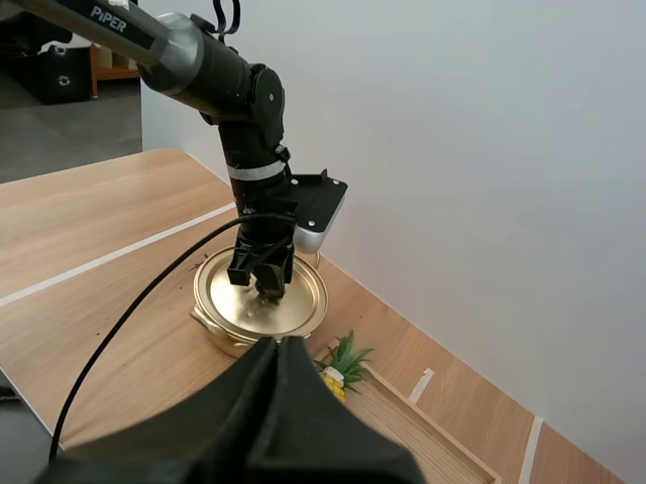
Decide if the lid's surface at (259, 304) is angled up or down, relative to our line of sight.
up
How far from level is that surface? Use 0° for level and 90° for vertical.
1°
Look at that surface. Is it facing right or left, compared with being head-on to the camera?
right
